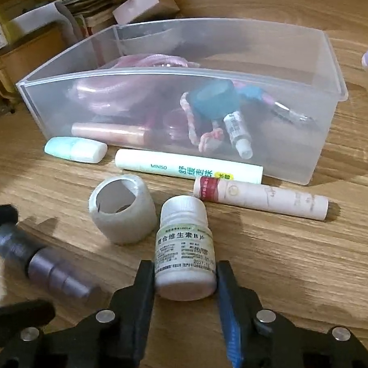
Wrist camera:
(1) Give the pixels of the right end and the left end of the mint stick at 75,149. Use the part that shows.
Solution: 106,154 and 44,144
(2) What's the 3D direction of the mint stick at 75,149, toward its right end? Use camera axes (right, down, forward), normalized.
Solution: x=0.93, y=0.21, z=-0.31
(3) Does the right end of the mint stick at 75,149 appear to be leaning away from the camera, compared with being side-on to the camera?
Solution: no
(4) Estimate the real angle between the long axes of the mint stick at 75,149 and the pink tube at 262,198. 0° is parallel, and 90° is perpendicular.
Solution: 3°
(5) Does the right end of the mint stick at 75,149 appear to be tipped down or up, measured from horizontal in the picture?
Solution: down
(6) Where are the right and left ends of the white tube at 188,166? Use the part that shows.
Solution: 262,175 and 114,160
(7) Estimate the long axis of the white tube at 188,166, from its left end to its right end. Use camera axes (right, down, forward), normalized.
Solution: x=0.94, y=0.12, z=-0.33
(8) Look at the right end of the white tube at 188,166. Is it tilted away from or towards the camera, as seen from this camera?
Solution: towards
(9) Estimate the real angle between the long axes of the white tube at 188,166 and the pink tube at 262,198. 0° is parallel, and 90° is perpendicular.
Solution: 3°
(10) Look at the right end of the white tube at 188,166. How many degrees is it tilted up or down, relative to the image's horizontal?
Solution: down by 6°
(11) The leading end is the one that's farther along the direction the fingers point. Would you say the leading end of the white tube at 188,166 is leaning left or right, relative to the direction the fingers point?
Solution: left
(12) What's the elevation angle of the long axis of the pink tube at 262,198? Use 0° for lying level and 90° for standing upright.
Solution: 1°
